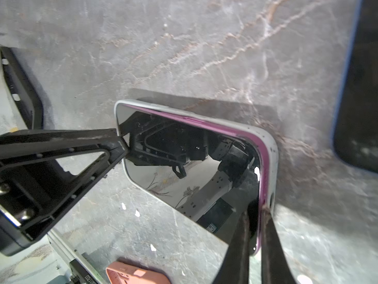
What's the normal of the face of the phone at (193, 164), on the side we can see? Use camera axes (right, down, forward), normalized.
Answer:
(-0.75, 0.23, -0.63)
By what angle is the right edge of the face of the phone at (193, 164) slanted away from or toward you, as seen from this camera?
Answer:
toward by 50 degrees
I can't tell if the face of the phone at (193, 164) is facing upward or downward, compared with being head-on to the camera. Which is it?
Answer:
down
